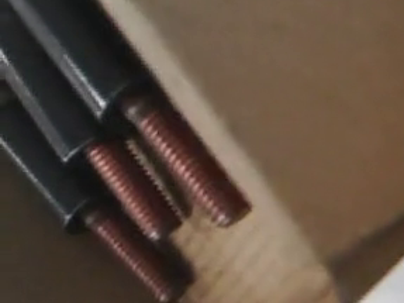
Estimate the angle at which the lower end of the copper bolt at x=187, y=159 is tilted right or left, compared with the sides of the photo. 39° right
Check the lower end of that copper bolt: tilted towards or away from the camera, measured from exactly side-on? Towards
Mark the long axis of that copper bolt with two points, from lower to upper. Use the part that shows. x=236, y=221 and x=134, y=93
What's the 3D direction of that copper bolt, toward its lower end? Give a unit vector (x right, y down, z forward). [0.58, 0.77, -0.28]
